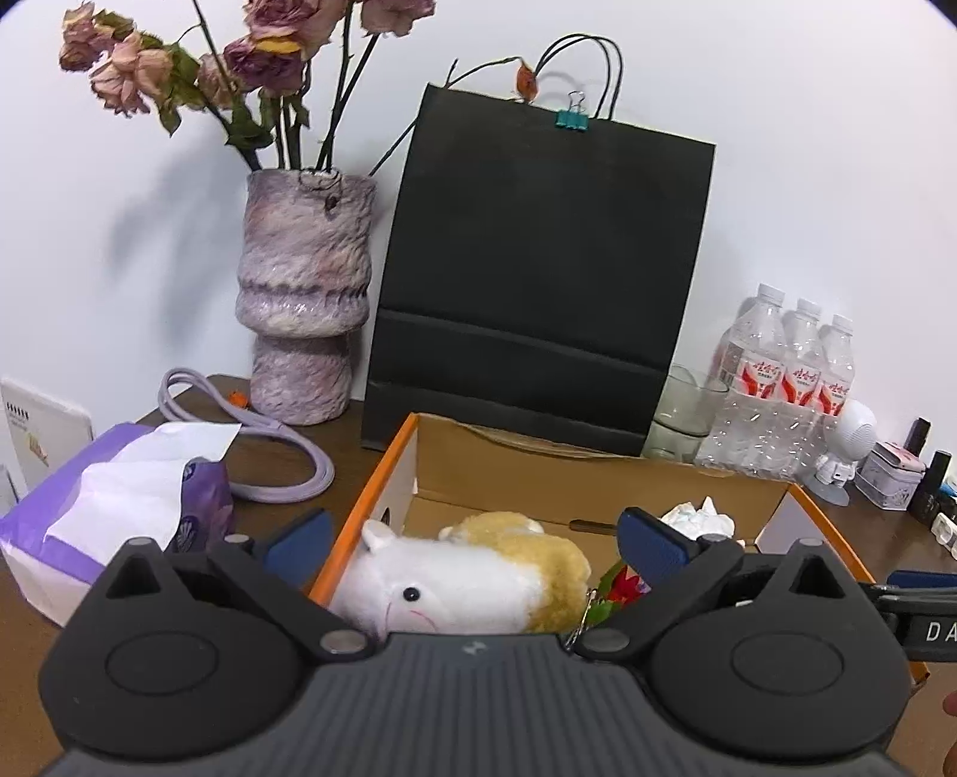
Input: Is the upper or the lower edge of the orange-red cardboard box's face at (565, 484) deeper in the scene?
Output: Lower.
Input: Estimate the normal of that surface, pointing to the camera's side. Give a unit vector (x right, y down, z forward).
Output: [-0.08, 0.33, -0.94]
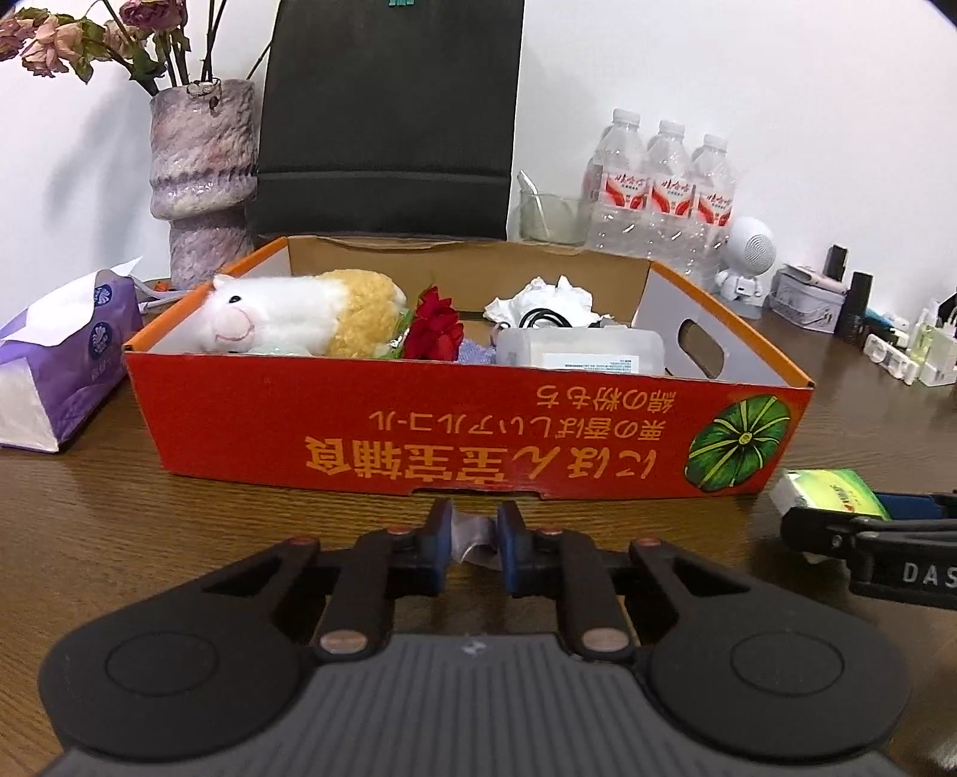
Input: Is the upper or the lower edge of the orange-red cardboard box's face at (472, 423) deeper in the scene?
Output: Lower.
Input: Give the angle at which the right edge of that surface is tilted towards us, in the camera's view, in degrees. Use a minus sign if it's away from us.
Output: -2
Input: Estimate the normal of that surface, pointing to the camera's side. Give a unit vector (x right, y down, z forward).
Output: [0.04, 0.55, -0.84]
